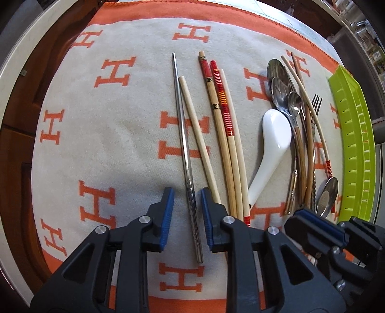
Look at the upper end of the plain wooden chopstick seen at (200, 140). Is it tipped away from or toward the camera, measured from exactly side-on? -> Away
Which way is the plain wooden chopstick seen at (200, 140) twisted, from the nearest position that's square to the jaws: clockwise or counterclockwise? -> Counterclockwise
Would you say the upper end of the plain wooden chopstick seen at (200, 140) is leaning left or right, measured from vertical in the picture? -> Left
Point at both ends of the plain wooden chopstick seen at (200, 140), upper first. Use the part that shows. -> (180, 76) and (217, 204)
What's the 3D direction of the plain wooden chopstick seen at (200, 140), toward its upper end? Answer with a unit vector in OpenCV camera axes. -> [-0.26, -0.96, 0.10]
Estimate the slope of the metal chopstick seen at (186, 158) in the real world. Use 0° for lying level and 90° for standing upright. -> 1°
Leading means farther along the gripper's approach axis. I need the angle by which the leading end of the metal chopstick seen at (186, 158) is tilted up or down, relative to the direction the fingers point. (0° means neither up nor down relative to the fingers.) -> Up by 66°
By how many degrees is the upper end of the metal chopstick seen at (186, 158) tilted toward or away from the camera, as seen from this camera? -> Away by 10°
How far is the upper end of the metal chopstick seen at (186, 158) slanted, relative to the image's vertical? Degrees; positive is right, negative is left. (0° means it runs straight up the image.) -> -7
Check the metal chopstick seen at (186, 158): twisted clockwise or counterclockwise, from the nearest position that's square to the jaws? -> Counterclockwise
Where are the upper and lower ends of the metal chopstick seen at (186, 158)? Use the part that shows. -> (173, 52) and (200, 264)
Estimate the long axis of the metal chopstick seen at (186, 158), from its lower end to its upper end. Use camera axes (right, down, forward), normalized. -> [-0.13, -0.99, 0.10]
